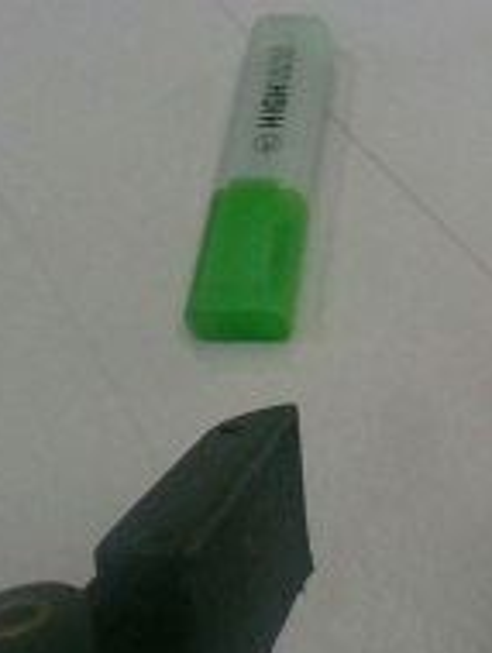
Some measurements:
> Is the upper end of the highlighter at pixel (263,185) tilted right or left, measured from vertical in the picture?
right
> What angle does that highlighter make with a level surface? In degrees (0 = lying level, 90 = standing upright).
2 deg
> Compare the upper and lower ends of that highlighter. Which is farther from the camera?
the upper end
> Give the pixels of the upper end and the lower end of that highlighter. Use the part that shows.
(297,11) and (233,345)
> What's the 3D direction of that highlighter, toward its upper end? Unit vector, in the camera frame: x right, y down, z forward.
[0.15, -0.77, 0.62]
